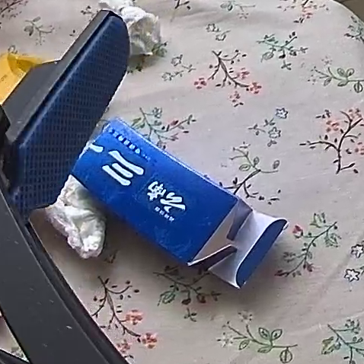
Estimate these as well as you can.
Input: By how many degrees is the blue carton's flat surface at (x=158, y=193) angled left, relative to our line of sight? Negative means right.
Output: 16
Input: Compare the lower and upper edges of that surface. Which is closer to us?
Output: The lower edge.
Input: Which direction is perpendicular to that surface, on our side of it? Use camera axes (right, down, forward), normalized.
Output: x=-0.23, y=-0.37, z=-0.90
